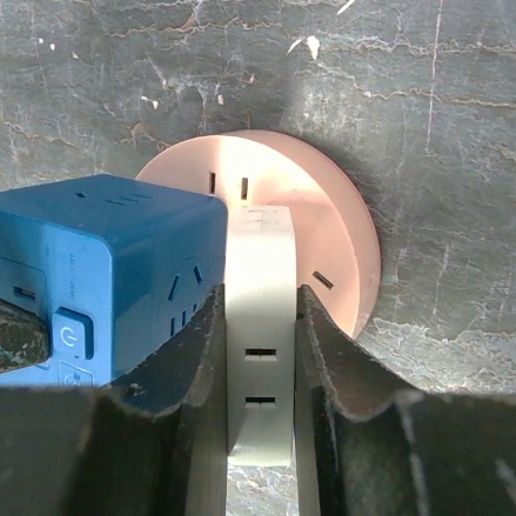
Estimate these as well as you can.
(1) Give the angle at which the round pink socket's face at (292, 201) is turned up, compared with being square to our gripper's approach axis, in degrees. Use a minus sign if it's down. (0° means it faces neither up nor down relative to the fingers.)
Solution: 37
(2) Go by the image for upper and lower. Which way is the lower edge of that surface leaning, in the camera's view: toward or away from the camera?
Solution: away
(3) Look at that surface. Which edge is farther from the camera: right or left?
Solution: left
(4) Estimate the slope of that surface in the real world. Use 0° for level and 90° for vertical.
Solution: 1 degree
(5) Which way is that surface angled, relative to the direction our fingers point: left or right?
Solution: left
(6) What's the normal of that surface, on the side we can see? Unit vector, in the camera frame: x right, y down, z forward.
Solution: (-0.41, 0.25, -0.88)
